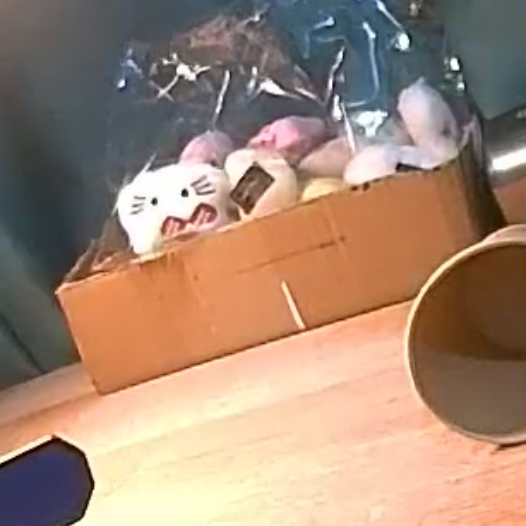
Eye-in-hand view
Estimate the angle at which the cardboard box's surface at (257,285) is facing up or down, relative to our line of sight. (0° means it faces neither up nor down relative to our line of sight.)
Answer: Down by 26°.
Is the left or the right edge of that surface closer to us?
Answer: The right edge.
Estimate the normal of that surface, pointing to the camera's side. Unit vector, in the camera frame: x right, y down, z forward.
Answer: [-0.22, 0.41, -0.89]
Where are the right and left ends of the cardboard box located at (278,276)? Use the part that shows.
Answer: (492,209) and (71,351)
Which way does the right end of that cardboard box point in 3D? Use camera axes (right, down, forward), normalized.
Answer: [0.90, -0.27, -0.34]
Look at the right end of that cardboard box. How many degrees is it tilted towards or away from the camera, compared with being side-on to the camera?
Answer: Towards the camera by 20°.
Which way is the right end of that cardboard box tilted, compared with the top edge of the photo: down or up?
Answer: Up.
